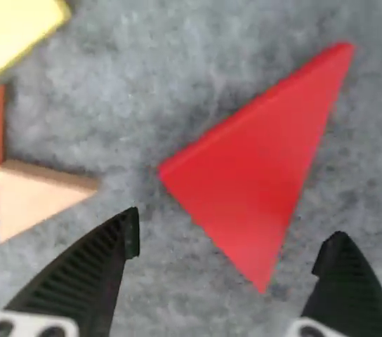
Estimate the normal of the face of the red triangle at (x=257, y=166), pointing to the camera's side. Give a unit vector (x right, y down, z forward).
[0.05, 0.41, -0.91]

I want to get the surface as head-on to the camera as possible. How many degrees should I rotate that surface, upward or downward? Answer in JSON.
{"turn": "up", "degrees": 24}

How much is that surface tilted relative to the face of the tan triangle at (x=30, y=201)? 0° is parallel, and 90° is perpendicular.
4°

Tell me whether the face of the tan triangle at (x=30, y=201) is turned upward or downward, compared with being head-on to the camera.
down

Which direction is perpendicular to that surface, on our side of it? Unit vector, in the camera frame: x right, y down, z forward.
[0.03, 0.47, -0.88]

